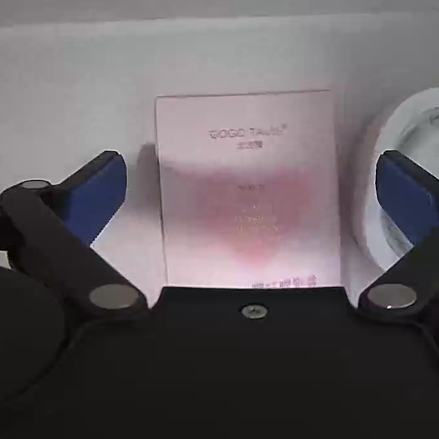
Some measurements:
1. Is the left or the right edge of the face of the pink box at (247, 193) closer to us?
Left.
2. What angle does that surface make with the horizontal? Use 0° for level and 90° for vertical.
2°.
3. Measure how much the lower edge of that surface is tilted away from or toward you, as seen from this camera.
8° away.
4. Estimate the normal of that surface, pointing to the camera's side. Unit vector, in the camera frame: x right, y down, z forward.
[0.13, 0.18, -0.97]
